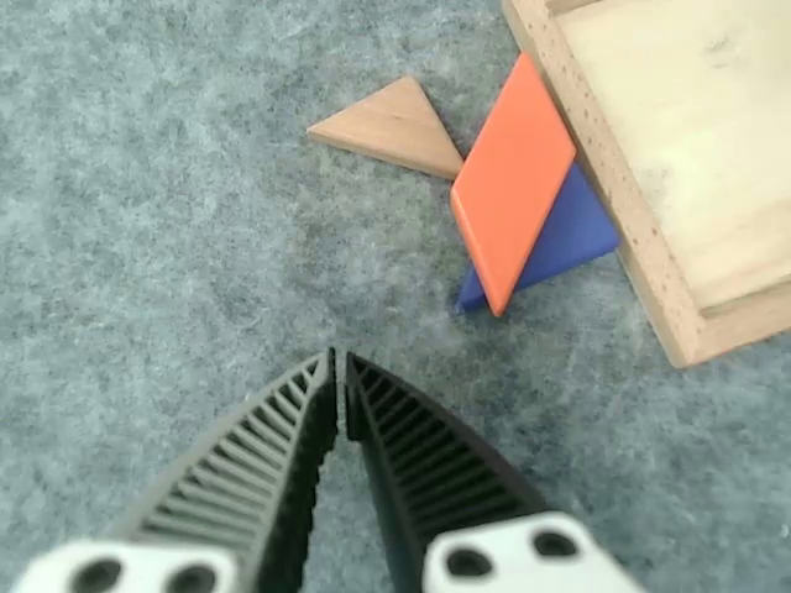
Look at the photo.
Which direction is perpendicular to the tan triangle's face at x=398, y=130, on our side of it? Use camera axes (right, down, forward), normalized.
[0.01, -0.11, -0.99]
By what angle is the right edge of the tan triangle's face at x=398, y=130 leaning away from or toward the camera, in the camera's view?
1 deg away from the camera
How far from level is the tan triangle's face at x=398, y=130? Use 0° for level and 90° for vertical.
2 deg
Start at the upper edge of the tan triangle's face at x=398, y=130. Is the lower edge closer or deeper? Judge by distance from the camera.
closer
